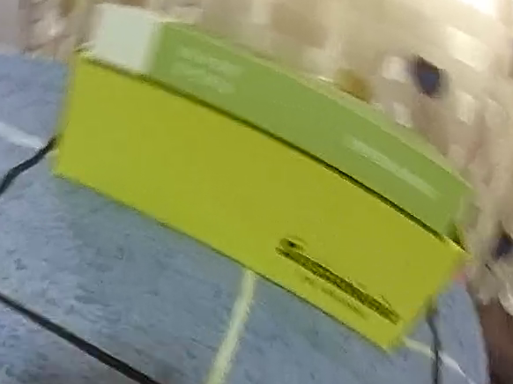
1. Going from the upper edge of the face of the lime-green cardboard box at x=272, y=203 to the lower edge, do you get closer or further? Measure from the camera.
Further
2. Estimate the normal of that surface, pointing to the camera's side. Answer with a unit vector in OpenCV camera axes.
x=-0.17, y=0.43, z=-0.89
